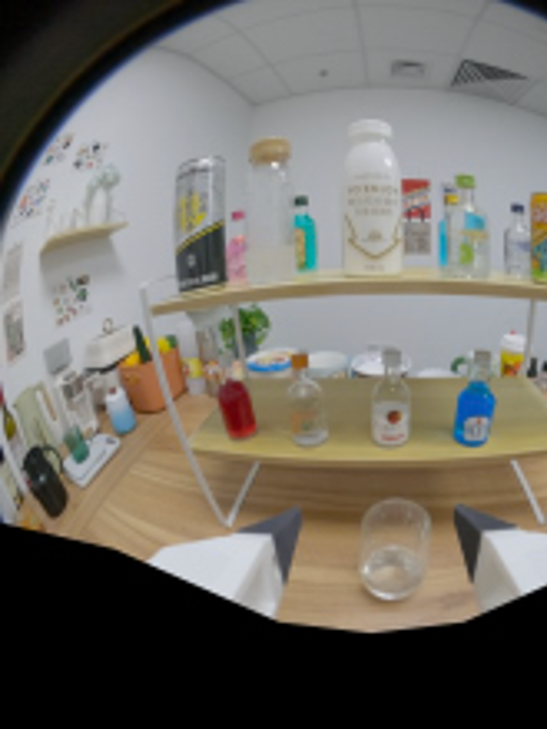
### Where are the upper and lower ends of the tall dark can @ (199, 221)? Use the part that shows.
(202, 158) and (204, 287)

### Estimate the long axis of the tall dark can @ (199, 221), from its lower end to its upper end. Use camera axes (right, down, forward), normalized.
(-0.15, -0.92, -0.36)

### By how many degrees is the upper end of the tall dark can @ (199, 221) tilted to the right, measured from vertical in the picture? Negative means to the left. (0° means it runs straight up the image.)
-1

